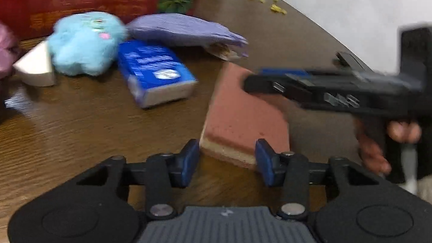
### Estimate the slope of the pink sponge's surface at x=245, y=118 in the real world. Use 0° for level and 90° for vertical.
1°.

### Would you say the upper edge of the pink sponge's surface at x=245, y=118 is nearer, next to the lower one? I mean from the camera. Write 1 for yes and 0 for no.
0

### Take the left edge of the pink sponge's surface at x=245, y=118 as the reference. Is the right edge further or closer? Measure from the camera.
Further.

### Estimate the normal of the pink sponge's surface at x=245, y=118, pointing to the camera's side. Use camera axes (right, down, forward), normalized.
x=0.34, y=-0.62, z=-0.71

